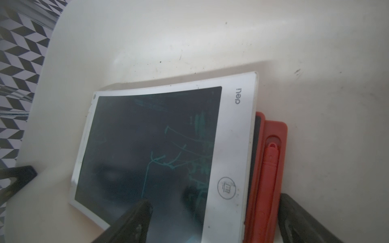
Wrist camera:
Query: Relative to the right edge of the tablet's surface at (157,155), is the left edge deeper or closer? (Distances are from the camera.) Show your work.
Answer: Normal (right, down, forward): (-0.52, -0.19, -0.83)
Result: Deeper.
